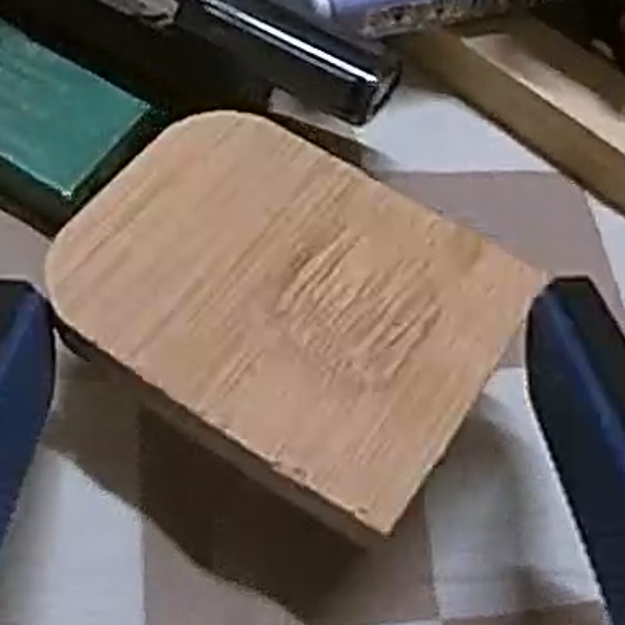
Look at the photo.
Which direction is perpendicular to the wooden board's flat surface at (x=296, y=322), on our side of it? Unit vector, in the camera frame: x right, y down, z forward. x=0.01, y=-0.40, z=-0.92
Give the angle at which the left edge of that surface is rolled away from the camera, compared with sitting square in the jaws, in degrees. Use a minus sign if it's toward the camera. 2
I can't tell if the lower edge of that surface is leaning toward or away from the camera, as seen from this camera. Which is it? toward the camera
